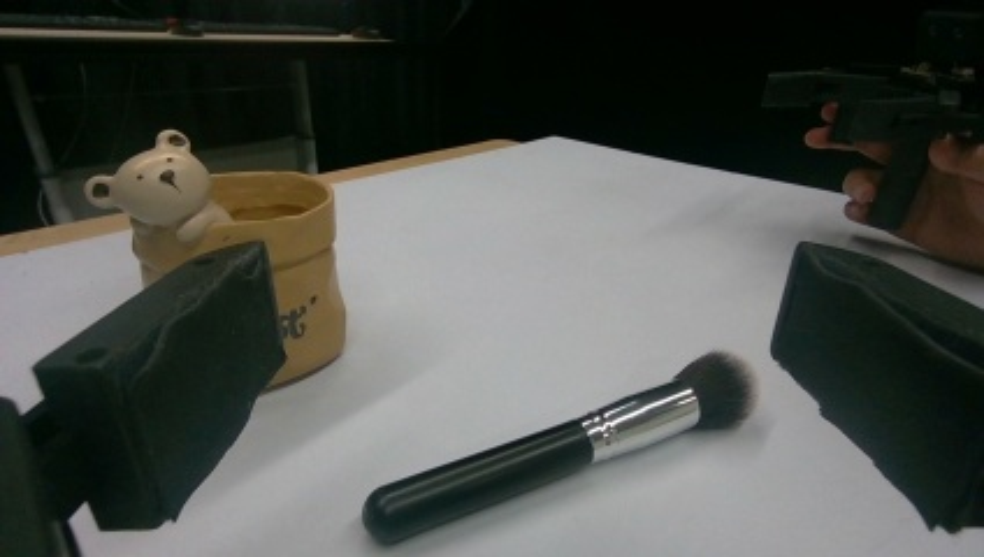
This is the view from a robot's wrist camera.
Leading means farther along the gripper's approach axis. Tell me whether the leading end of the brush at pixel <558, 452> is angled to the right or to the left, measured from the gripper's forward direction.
right
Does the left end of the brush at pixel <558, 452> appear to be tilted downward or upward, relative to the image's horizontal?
down
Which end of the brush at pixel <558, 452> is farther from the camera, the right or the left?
right
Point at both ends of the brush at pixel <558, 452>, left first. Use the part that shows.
<364, 524> and <752, 378>
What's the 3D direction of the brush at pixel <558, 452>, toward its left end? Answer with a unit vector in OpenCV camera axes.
(-0.90, 0.19, -0.39)
